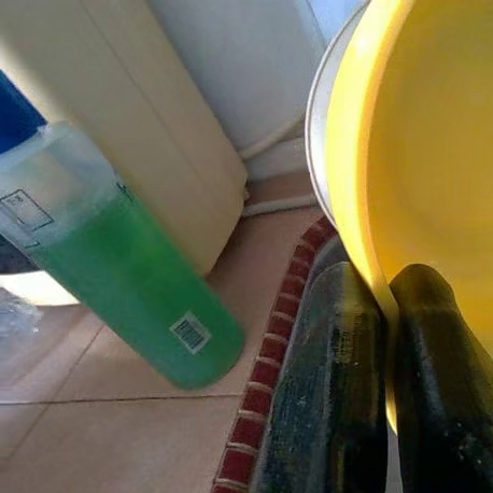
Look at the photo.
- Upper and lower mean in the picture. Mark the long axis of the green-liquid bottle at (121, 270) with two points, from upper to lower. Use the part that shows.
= (0, 140) and (221, 378)
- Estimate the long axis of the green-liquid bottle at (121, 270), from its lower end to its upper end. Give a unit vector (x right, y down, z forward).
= [-0.49, -0.75, -0.44]
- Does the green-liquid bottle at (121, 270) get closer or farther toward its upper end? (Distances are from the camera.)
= Closer.
